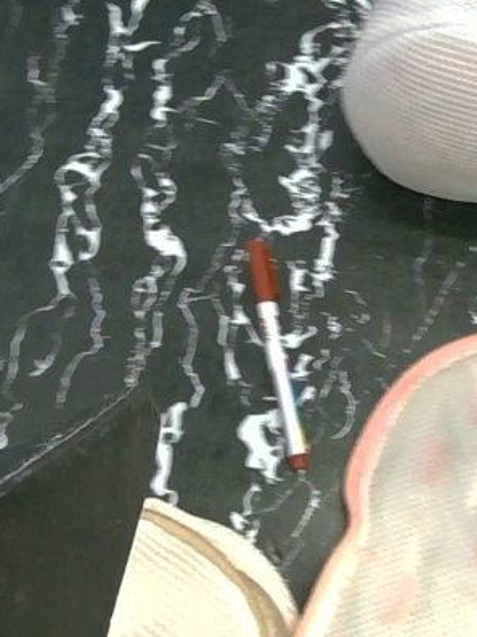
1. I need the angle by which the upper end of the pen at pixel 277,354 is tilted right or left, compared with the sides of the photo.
11 deg left
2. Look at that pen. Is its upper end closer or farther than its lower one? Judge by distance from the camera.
farther
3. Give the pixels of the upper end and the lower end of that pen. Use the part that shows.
255,240 and 299,470
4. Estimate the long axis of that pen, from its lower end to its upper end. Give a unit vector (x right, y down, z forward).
x=-0.15, y=-0.90, z=0.41
